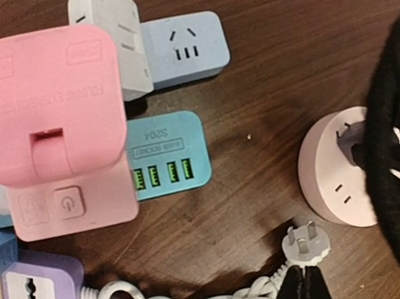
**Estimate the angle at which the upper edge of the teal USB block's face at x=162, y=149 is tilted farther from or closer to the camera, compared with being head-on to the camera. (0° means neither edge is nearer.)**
3° farther

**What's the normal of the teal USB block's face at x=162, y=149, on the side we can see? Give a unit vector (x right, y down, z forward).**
(0.17, -0.06, -0.98)

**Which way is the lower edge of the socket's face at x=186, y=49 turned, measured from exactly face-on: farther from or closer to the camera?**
closer

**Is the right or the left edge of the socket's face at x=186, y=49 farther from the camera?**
right

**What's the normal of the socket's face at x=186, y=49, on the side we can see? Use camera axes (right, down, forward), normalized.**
(0.18, -0.08, -0.98)

